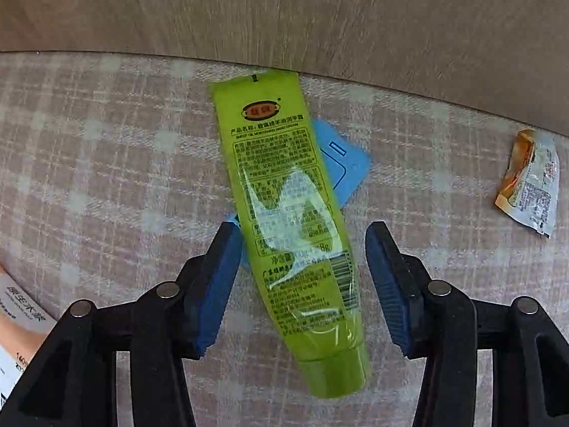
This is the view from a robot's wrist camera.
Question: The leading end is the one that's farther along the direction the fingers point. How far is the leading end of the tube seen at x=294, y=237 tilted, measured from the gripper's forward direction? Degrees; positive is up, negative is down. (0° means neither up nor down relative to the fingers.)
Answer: 54

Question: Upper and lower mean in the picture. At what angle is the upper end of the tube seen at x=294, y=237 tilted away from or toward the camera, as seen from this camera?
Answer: 5 degrees away

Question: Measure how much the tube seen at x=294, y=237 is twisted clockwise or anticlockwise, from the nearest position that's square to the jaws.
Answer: 19 degrees anticlockwise

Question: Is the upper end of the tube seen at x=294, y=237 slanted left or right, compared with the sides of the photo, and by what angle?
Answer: 15 degrees left

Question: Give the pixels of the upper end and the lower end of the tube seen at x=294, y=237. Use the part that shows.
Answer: x=252, y=73 and x=342, y=396

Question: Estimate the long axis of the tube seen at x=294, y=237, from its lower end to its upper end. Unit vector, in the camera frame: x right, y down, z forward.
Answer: x=-0.25, y=-0.96, z=0.14

